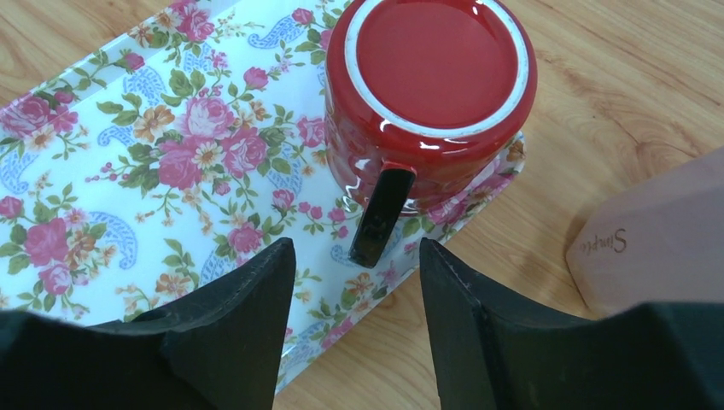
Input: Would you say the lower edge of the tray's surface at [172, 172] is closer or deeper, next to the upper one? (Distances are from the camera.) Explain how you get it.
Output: Normal (right, down, forward): (0.04, -0.23, -0.97)
Result: Closer
